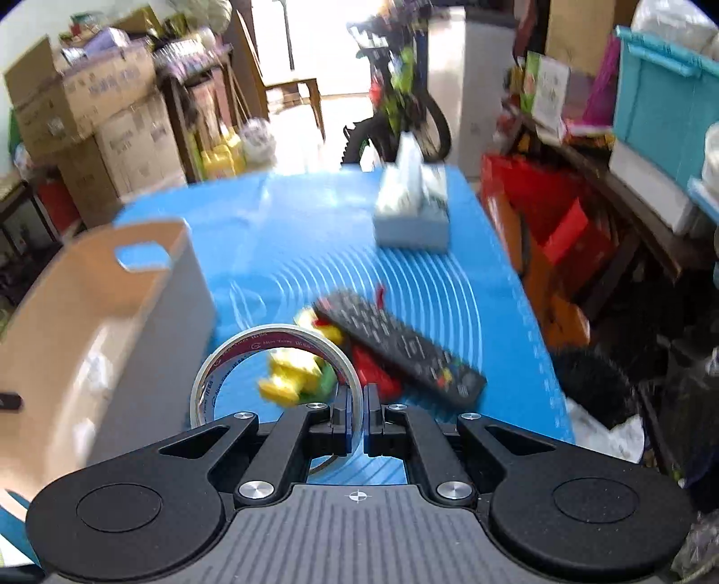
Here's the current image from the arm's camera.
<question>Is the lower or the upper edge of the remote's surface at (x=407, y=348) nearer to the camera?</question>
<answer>Lower.</answer>
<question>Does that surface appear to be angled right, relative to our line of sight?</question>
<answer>Yes.</answer>
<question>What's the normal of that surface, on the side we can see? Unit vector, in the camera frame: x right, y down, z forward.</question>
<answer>(0.17, -0.78, -0.60)</answer>
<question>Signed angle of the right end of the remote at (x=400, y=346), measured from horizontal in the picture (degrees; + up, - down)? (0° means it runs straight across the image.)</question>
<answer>-35</answer>
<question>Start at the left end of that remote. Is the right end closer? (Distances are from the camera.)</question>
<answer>Yes.</answer>
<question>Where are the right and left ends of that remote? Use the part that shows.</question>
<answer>(x=478, y=400) and (x=323, y=291)</answer>
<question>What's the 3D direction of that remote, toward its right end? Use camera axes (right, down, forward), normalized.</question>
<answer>(0.75, 0.50, -0.43)</answer>
